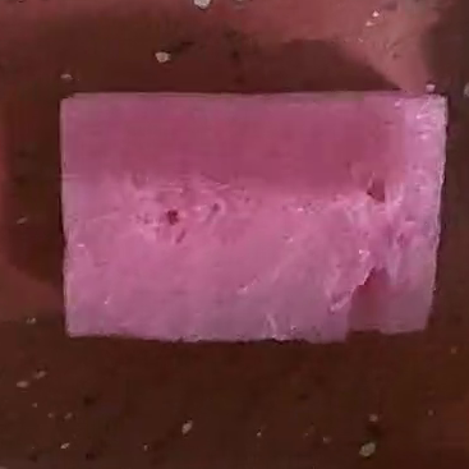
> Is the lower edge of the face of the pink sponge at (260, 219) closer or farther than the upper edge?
farther
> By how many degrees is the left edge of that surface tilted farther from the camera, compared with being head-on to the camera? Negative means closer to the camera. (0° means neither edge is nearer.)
-3
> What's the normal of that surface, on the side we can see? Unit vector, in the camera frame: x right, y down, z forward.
x=0.02, y=0.27, z=-0.96
